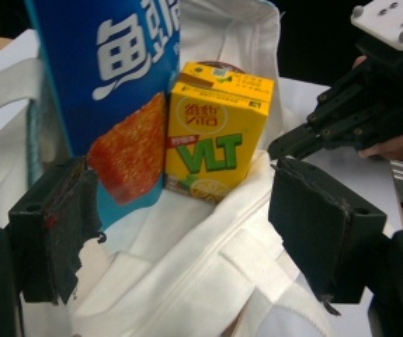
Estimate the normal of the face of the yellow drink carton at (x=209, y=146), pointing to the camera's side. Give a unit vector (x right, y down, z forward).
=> [-0.25, 0.68, -0.69]
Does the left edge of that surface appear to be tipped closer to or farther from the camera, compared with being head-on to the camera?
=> Farther
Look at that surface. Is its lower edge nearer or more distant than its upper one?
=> More distant
